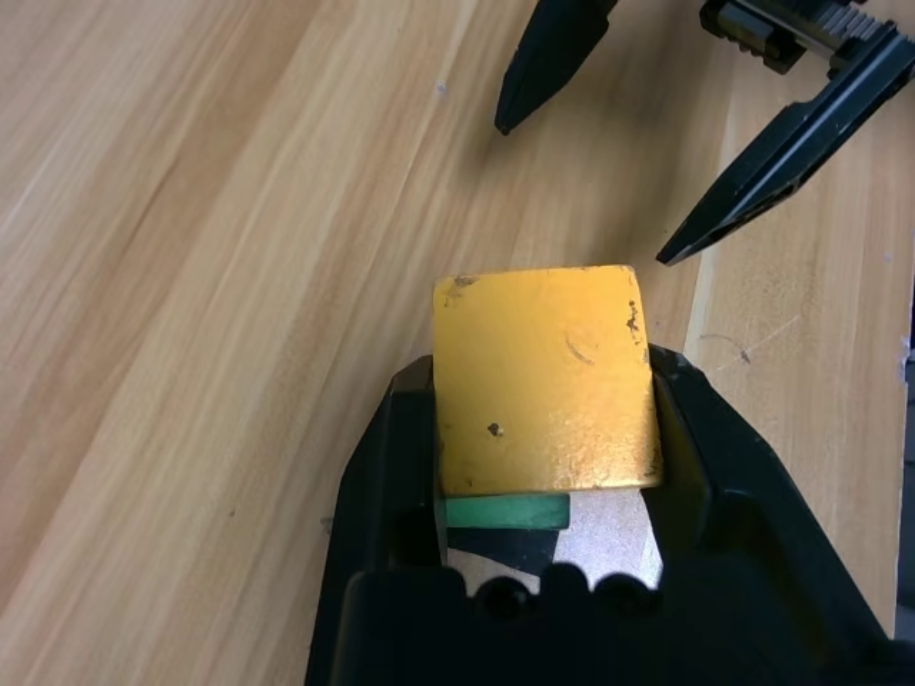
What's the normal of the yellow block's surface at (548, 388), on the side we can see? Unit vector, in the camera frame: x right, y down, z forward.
x=-0.11, y=-0.33, z=-0.94
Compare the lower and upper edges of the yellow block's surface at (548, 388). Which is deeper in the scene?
upper
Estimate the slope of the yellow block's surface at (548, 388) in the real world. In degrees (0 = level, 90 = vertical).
7°
